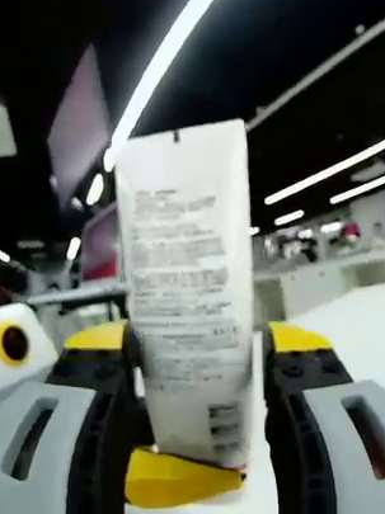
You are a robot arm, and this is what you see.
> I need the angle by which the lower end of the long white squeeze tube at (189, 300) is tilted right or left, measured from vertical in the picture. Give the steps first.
Ends: lower (211, 471); upper (173, 123)
Result: 6° right
